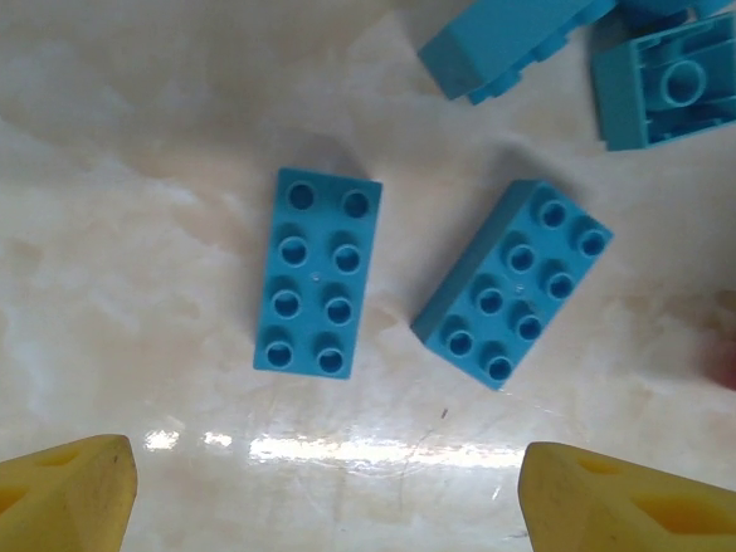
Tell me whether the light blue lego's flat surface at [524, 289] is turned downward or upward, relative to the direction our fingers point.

up

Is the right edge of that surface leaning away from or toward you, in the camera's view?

away

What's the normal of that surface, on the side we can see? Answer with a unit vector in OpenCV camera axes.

[0.18, 0.16, -0.97]

